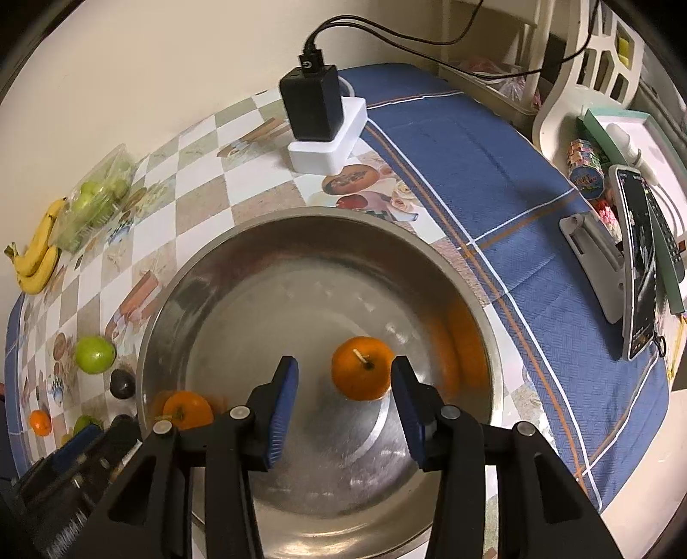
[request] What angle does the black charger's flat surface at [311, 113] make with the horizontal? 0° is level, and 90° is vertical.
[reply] 90°
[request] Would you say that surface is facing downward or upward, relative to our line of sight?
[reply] down
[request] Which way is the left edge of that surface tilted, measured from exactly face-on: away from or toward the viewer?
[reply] away
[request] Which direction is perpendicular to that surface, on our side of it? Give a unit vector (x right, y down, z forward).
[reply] x=-0.22, y=0.89, z=-0.39
